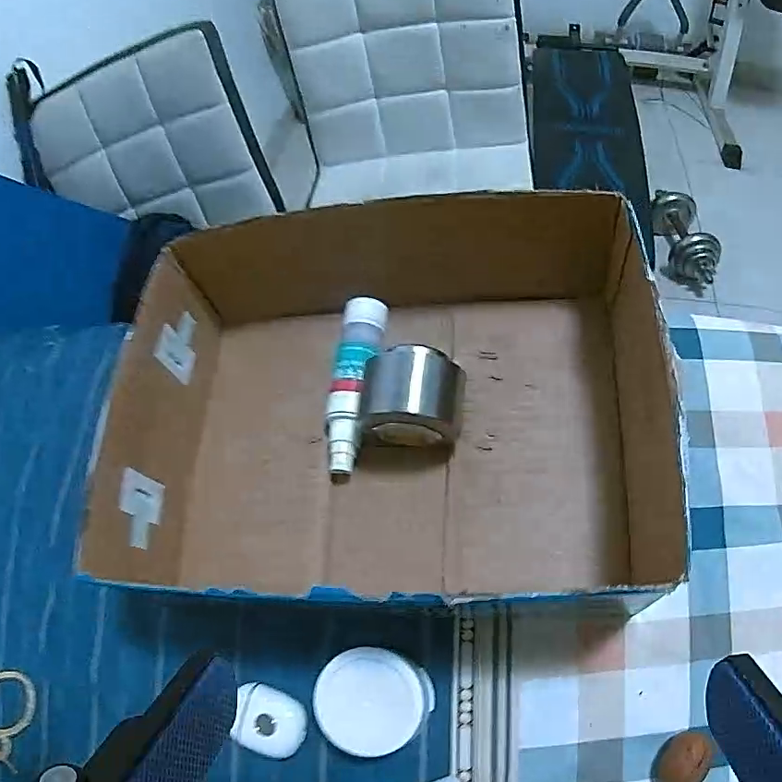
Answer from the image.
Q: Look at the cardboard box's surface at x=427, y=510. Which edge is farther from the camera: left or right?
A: The left edge.
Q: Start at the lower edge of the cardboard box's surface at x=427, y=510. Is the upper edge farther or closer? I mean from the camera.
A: Farther.
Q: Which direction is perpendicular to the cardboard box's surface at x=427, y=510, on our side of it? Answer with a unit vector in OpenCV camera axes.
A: [-0.21, -0.47, -0.86]
